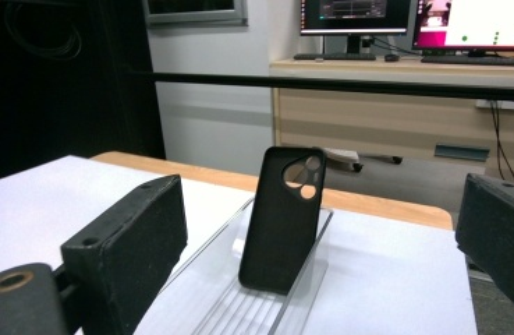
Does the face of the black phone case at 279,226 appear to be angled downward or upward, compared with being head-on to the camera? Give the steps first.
Normal (right, down, forward): x=-0.29, y=-0.38, z=-0.88
Result: upward
